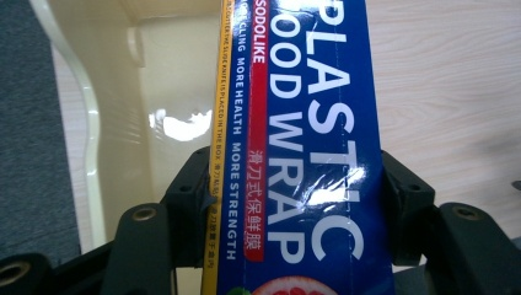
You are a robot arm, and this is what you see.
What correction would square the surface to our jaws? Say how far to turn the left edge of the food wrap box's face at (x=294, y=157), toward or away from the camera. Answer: turn it away from the camera by 2 degrees
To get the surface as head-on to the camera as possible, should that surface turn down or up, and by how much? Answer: turn it down by 15 degrees
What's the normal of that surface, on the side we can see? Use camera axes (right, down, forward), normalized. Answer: (0.04, -0.29, -0.96)
